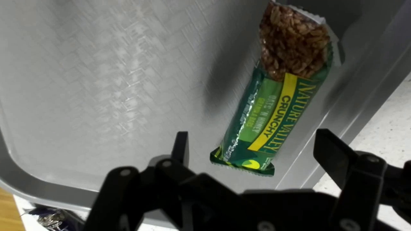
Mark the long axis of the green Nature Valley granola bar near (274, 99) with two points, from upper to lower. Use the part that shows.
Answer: (316, 13) and (237, 174)
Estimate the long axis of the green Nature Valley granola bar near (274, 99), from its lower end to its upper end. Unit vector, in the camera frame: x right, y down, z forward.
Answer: x=0.24, y=-0.79, z=-0.56
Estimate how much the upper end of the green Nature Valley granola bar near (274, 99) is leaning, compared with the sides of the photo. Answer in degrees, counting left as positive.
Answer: -26
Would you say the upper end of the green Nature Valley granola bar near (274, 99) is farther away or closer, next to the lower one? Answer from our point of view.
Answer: Closer.
